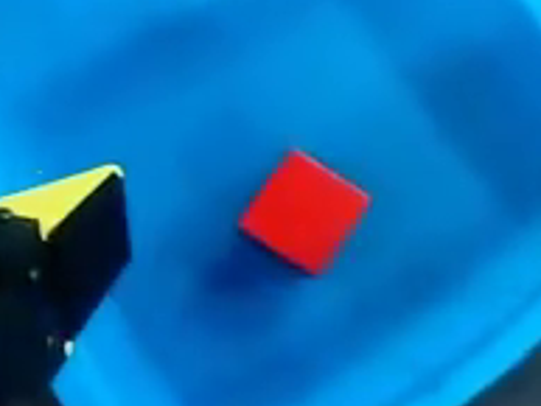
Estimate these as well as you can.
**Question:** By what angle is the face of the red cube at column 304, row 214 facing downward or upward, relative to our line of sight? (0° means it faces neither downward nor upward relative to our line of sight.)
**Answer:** Up by 6°.

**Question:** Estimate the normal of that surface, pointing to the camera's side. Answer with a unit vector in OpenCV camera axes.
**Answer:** [0.08, -0.13, -0.99]

